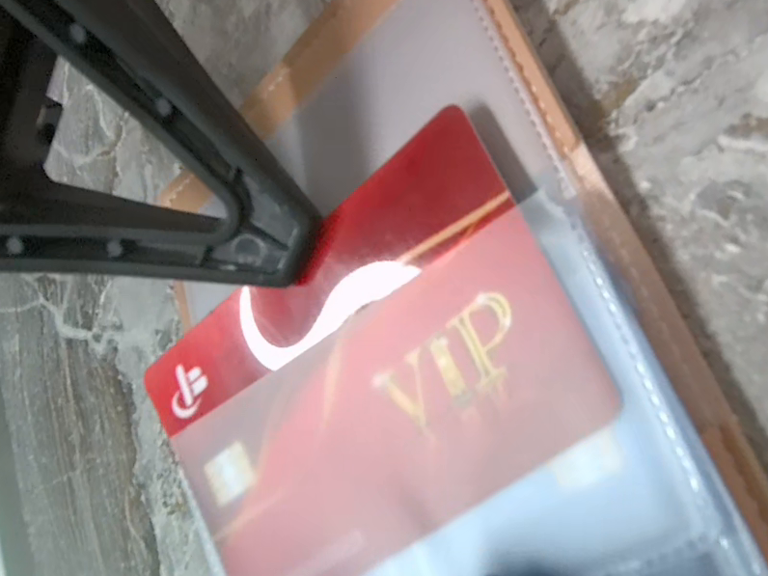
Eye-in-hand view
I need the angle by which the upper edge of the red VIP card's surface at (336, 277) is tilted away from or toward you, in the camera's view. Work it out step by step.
Normal (right, down, forward): [-0.62, -0.08, -0.78]
Result: away by 7°
